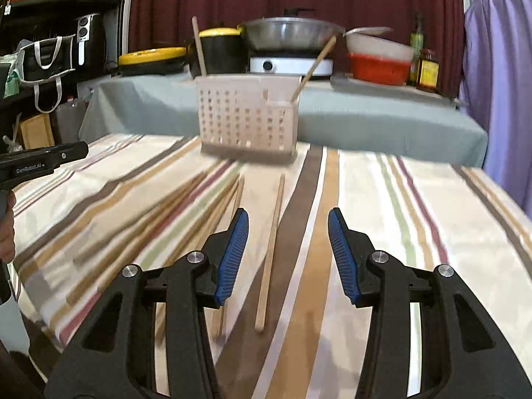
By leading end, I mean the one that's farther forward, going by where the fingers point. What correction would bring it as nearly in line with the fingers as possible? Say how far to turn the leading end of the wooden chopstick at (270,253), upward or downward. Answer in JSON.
{"turn": "down", "degrees": 9}

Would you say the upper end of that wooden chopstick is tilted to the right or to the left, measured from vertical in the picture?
Right

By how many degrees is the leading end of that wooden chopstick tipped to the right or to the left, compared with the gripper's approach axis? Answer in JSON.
{"direction": "right", "degrees": 3}

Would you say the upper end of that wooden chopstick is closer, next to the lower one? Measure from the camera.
No

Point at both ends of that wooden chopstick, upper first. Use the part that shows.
(283,173) and (257,332)

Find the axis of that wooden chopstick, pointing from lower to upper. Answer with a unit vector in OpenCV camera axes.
x=0.14, y=-0.57, z=0.81

